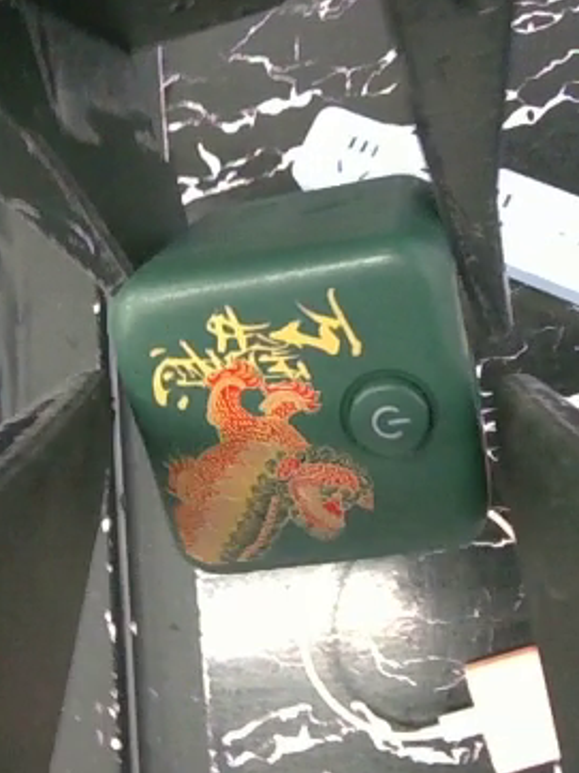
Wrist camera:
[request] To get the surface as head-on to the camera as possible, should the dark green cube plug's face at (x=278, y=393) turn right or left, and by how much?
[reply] Turn it 10° right
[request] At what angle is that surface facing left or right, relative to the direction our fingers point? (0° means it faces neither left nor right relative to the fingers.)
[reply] 9° left
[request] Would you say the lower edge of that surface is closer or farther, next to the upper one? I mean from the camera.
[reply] Farther
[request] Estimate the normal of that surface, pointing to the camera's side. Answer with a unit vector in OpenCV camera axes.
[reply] [-0.15, 0.40, -0.90]
